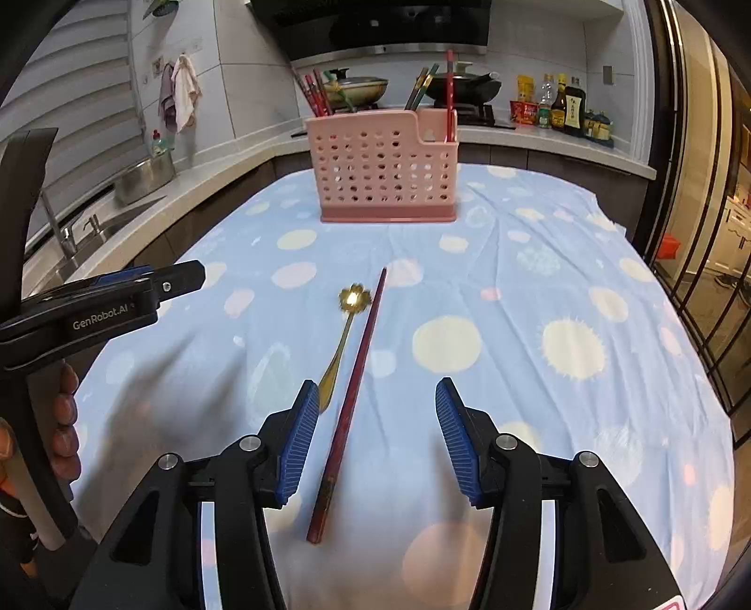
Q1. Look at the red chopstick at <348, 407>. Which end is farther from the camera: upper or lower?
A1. Upper.

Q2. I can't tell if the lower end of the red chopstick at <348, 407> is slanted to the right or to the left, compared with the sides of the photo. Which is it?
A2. Left.

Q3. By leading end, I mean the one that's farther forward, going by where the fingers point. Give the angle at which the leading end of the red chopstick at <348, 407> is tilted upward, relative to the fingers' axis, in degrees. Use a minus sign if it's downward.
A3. 29

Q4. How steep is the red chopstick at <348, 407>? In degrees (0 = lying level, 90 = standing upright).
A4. 1 degree.

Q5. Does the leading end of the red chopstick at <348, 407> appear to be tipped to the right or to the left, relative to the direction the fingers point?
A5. Right.

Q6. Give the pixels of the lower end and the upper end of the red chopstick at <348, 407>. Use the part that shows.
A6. <312, 543> and <385, 268>

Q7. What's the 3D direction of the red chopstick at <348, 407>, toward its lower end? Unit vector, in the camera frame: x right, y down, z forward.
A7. [-0.18, 0.65, -0.74]

